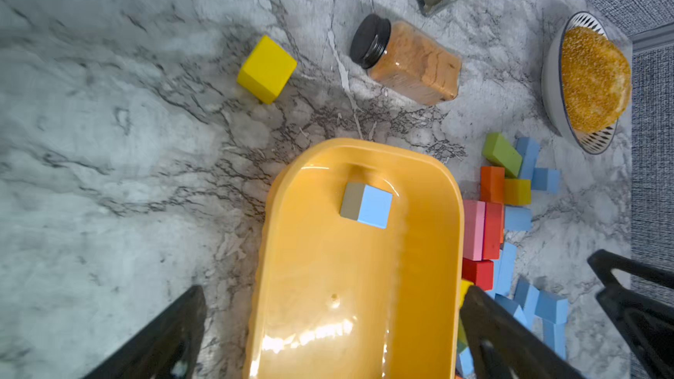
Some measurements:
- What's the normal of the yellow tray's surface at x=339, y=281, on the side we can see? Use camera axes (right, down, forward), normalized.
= [0.47, 0.11, -0.88]
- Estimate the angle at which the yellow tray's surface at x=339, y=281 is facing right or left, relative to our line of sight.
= Right by 30 degrees
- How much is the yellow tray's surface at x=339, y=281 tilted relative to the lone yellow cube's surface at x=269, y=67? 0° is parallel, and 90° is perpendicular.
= 1 degree
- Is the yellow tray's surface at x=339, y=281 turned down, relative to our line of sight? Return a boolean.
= True
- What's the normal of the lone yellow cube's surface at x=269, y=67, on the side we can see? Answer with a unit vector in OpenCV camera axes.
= [0.46, 0.11, -0.88]
